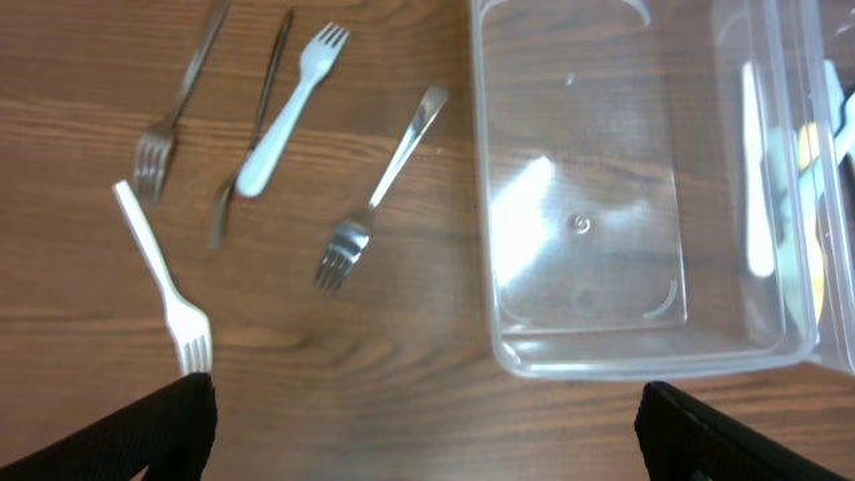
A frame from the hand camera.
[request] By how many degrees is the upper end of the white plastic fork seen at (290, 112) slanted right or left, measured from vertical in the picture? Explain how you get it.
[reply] Ends: upper (338, 24); lower (244, 196)
Result: 28° right
